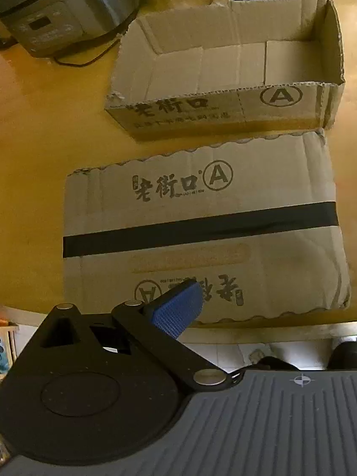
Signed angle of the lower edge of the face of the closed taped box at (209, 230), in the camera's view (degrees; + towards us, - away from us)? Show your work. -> Normal (right, down, forward): x=-0.34, y=-0.14, z=-0.93
Result: 9
